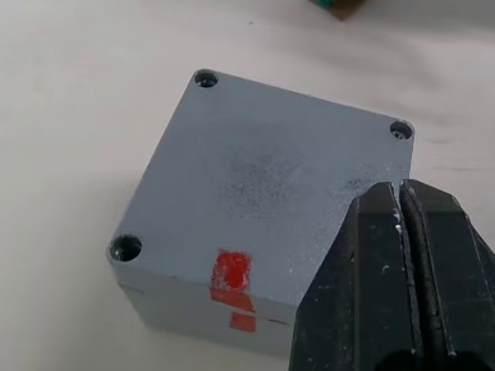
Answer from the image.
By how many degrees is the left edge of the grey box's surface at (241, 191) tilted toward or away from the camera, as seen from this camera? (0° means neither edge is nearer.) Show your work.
Normal (right, down, forward): x=0.01, y=-0.53, z=-0.85
Result: 0°
